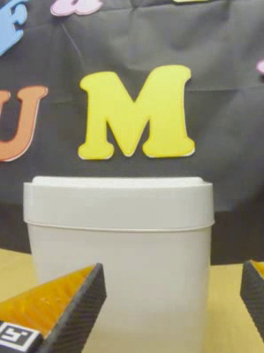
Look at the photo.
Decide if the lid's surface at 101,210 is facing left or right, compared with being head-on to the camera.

Left.

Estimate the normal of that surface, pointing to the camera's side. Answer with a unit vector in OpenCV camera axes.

(-0.17, 0.01, -0.99)

